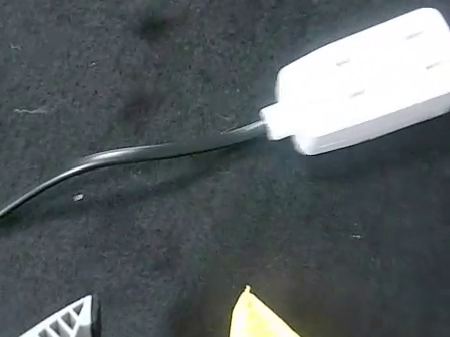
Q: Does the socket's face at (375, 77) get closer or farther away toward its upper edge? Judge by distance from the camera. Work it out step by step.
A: Normal (right, down, forward): x=-0.08, y=-0.32, z=-0.95
Result: farther away
